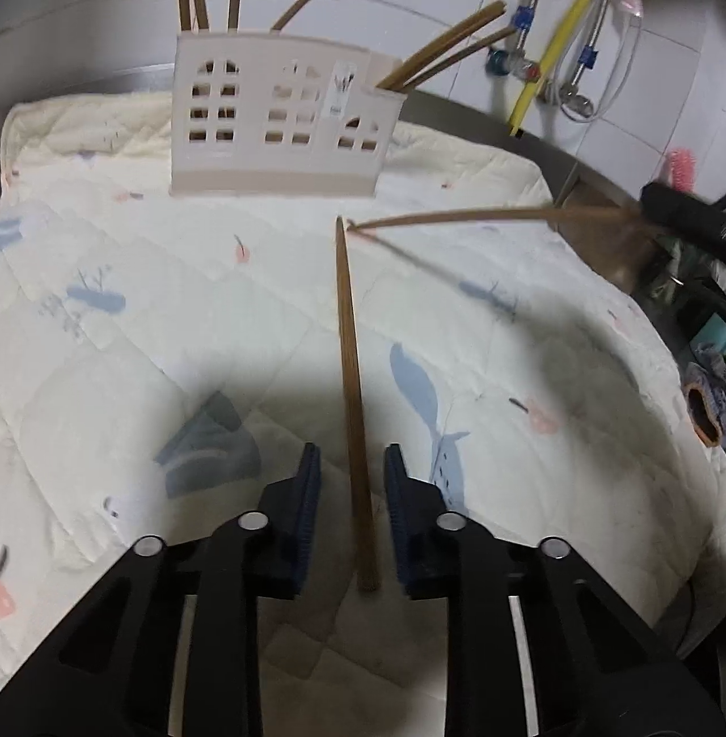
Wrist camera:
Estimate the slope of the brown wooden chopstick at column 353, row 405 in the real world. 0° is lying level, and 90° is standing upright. 0°.
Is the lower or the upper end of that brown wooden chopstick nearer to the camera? Lower.
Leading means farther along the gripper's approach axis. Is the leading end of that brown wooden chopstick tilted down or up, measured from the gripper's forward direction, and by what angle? 35° up.
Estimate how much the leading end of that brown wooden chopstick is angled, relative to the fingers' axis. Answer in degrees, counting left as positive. 4
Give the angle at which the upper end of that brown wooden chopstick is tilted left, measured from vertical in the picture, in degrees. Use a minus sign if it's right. 5
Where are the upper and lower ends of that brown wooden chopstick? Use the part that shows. column 338, row 217 and column 368, row 591
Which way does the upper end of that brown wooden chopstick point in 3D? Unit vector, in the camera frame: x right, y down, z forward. (-0.08, -0.77, 0.63)
